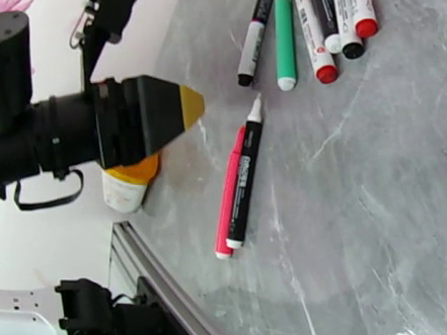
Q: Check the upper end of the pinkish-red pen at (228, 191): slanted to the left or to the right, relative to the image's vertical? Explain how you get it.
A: Ends: upper (241, 125); lower (219, 258)
Result: right
